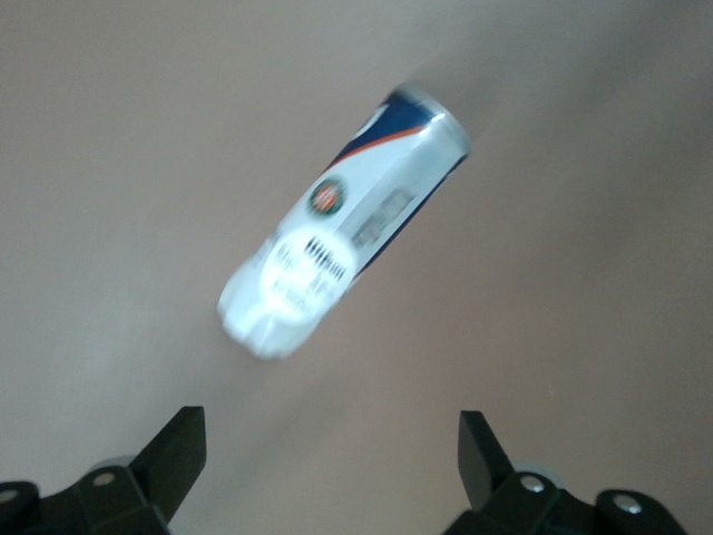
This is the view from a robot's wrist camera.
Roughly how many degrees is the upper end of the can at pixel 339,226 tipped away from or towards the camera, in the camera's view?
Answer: 5° towards
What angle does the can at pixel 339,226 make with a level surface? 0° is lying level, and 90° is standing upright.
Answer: 1°
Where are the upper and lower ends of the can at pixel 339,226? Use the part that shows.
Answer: 443,107 and 239,342
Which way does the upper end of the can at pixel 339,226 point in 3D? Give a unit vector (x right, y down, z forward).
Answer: x=0.66, y=-0.74, z=-0.12
